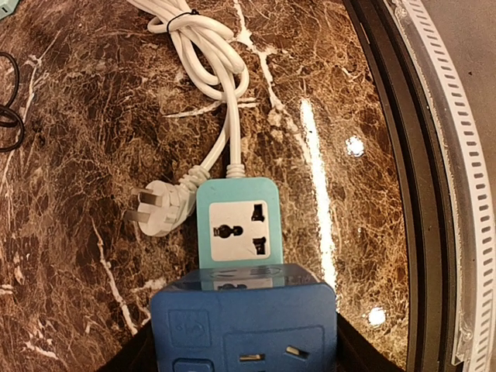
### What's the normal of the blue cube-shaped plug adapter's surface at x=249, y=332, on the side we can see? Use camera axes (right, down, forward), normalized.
x=-0.01, y=-0.15, z=-0.99

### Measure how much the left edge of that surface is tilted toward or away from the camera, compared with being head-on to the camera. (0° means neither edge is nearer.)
0°.

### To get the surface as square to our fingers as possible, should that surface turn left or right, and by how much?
Turn it right by 1°.

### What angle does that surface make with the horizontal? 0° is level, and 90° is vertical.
4°.

